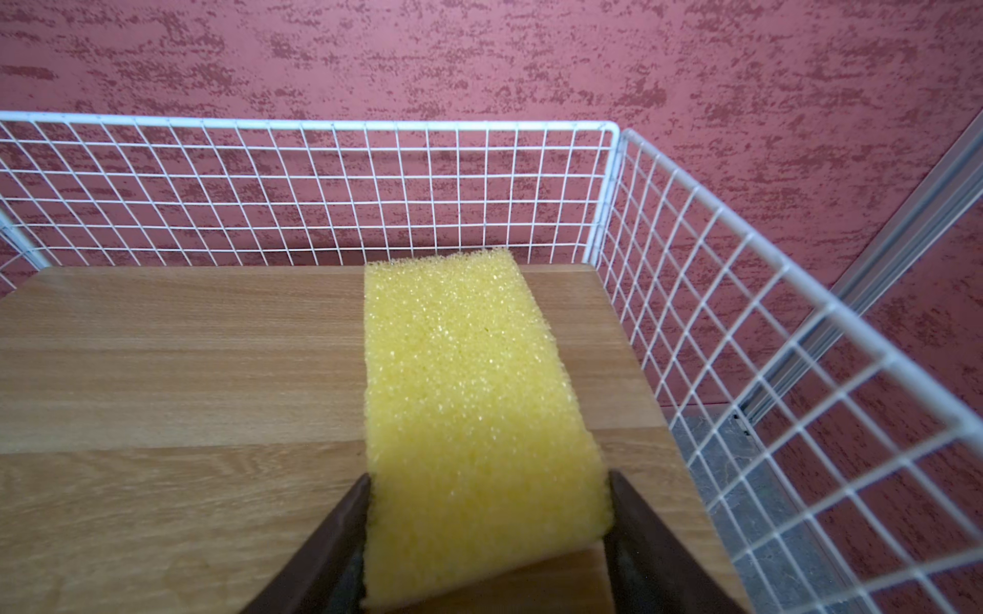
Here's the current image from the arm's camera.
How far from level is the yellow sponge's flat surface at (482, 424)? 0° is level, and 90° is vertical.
7°

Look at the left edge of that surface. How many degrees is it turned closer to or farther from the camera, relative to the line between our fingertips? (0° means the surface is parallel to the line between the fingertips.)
farther by 1°

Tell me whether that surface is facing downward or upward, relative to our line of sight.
up

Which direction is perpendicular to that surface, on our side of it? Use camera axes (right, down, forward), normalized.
x=0.01, y=-0.66, z=-0.76

